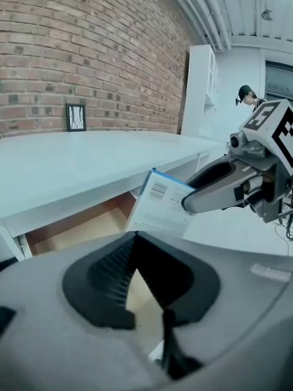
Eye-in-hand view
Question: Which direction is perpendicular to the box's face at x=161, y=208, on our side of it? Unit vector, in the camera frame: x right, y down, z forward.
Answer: (0.12, 0.30, -0.95)

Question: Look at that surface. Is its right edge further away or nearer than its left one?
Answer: Further away.

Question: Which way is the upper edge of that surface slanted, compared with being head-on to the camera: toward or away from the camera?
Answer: Toward.

